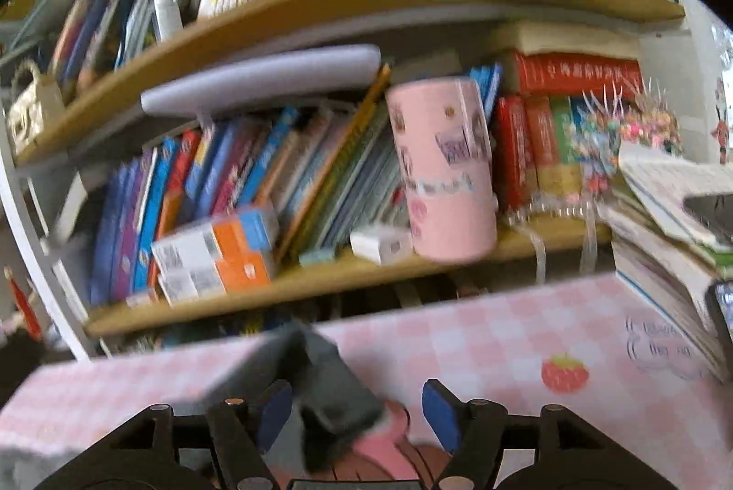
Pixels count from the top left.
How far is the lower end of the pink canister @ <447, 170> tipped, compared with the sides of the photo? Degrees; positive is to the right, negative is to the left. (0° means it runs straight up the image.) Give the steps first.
Ends: lower <457, 262>; upper <431, 79>
Result: 8
